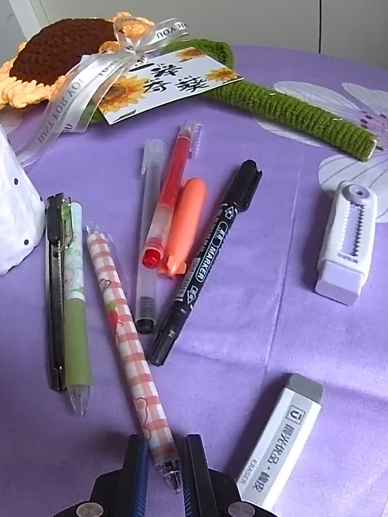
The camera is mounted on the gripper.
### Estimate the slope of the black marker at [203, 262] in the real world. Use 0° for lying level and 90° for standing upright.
1°

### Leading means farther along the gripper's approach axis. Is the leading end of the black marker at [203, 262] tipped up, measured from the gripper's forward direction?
yes

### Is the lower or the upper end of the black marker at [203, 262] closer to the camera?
the lower end

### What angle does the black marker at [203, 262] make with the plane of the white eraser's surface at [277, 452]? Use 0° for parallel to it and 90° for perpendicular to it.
0°

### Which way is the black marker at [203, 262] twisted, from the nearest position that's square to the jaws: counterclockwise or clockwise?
clockwise

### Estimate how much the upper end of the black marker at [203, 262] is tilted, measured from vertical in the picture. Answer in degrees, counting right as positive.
27

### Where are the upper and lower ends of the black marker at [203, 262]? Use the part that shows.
[254, 161] and [152, 364]

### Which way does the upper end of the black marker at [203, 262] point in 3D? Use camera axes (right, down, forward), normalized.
[0.39, -0.75, 0.54]

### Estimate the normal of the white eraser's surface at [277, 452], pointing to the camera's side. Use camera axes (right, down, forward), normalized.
[-0.08, -0.61, -0.79]

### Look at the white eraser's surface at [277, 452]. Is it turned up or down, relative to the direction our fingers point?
up

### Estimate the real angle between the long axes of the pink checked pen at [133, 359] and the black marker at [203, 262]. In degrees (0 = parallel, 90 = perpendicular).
44°

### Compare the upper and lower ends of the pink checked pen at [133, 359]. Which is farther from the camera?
the upper end

